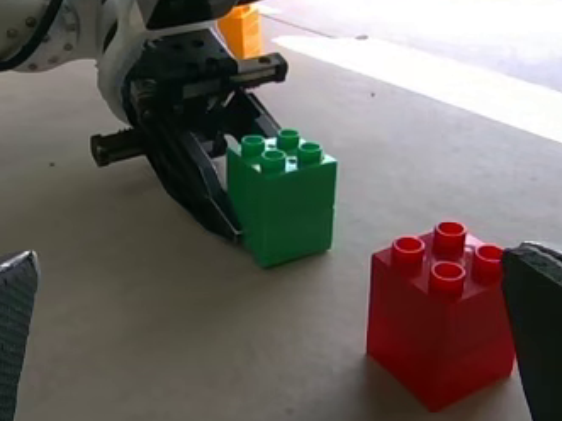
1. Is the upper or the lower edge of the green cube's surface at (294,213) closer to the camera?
upper
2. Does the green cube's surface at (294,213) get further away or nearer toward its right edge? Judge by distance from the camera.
further away
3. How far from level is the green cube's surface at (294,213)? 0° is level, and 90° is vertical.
89 deg
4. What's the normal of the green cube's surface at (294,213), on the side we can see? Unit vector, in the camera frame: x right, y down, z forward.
x=0.42, y=0.43, z=-0.80
